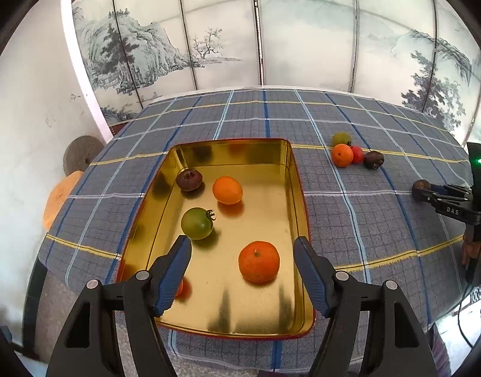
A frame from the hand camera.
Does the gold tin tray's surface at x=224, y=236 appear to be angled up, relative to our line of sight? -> yes
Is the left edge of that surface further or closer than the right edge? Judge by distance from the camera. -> further
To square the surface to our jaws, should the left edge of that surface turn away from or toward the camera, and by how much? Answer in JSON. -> {"turn": "toward", "degrees": 6}
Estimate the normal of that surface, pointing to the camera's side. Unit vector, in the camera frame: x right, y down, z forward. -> (-0.09, -0.66, -0.75)
